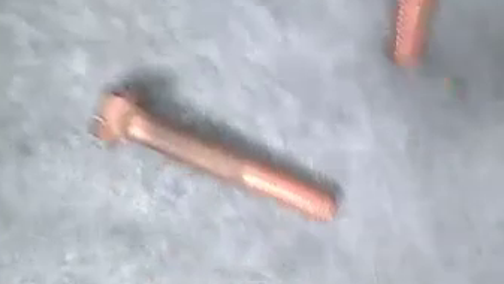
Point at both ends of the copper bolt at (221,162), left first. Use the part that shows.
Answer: (98,111) and (336,209)
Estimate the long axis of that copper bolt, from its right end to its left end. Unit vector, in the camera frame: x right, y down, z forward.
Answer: (-0.91, -0.38, -0.14)
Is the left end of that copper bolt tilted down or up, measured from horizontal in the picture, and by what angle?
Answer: Up by 23°
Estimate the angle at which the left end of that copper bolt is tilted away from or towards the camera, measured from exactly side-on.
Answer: Towards by 7°
